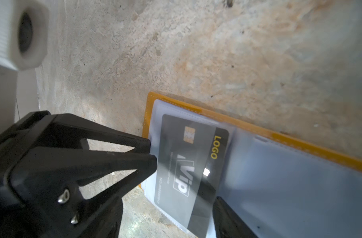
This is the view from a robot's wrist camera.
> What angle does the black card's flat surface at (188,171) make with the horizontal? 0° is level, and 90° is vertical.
1°
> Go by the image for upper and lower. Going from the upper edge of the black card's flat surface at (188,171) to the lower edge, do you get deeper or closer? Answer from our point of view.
Deeper
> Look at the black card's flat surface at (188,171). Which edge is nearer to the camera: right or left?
Right
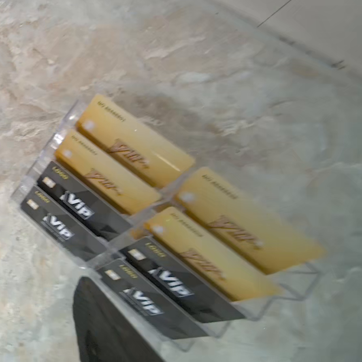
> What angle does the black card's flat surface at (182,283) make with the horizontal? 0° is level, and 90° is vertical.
60°
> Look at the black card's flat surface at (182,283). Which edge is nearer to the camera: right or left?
Right
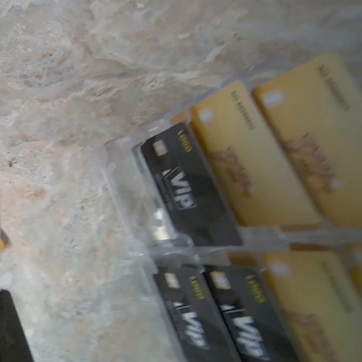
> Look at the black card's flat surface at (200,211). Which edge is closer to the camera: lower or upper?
Upper
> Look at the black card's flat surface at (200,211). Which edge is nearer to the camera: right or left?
Right
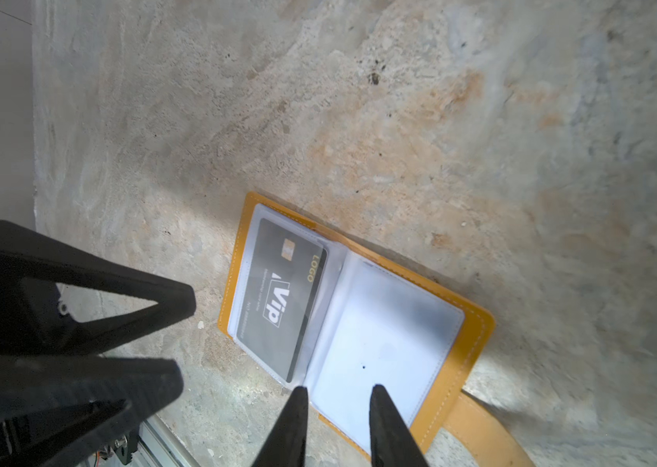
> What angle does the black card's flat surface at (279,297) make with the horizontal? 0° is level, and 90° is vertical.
0°
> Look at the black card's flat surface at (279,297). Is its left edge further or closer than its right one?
Further
